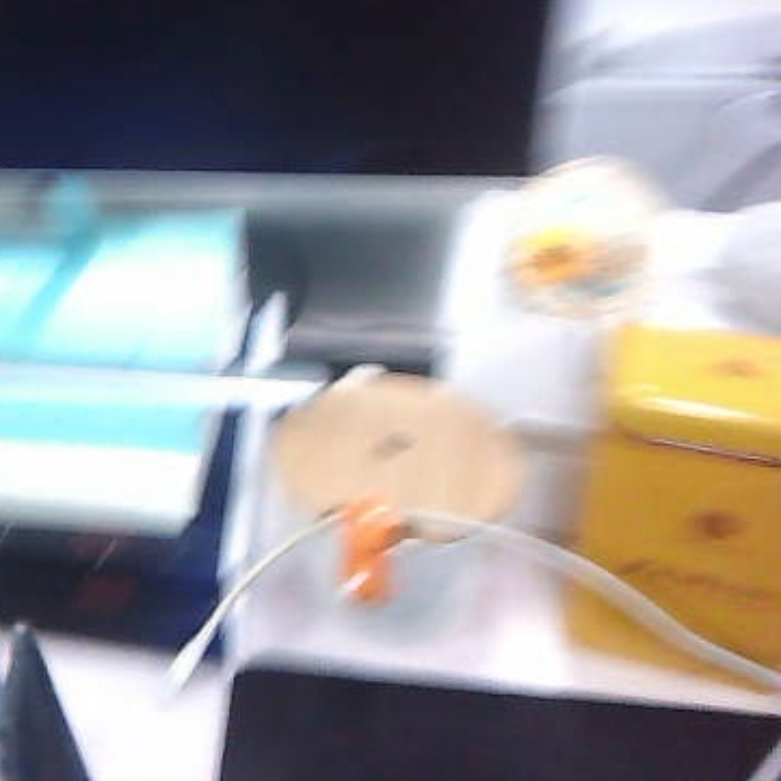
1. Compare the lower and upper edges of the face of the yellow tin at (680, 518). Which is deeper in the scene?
lower
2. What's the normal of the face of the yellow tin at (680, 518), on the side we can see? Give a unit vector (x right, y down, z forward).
[-0.17, 0.56, -0.81]
